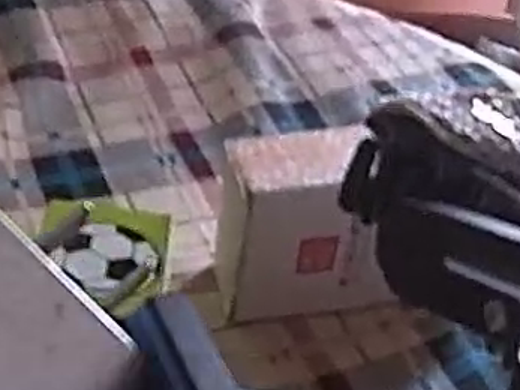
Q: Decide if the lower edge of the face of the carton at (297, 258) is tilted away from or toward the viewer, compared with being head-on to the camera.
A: Away
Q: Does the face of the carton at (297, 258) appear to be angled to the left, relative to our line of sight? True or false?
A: False
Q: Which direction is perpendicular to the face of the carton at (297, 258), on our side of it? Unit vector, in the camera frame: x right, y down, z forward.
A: x=0.29, y=0.52, z=-0.80
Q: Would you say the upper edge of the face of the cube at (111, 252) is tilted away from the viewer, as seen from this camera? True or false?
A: True
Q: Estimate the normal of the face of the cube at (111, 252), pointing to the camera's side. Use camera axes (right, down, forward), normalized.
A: x=0.16, y=-0.80, z=-0.57
